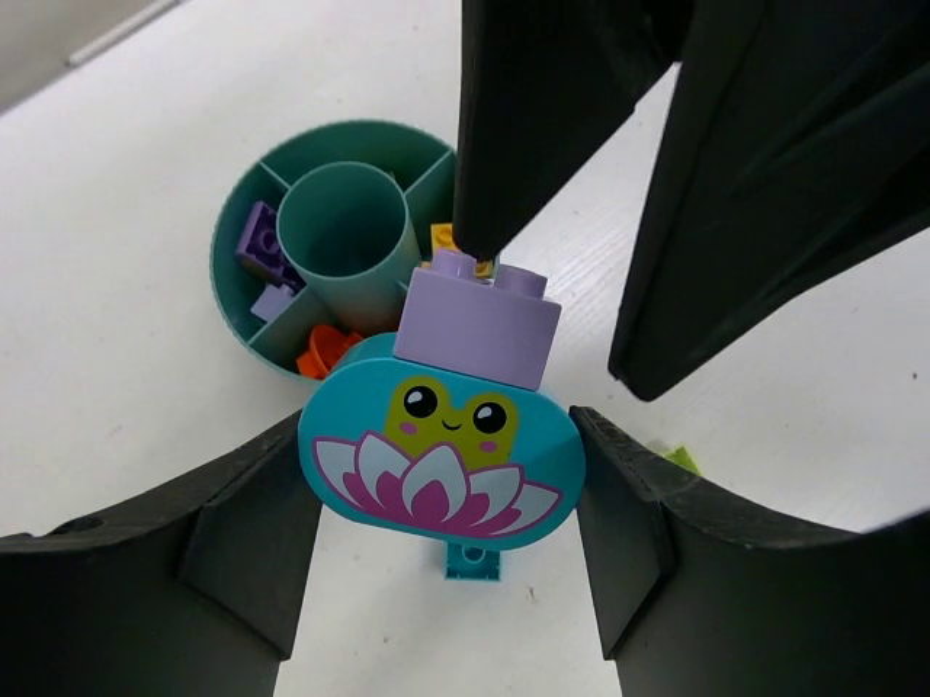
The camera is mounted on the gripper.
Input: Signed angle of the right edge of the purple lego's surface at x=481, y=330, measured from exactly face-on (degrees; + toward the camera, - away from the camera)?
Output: -4
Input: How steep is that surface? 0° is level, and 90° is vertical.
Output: 26°.
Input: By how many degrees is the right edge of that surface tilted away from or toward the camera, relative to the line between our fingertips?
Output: 3° away.
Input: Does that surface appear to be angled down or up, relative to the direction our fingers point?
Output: Up.
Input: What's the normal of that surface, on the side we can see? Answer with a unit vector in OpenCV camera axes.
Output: x=0.04, y=0.15, z=-0.99
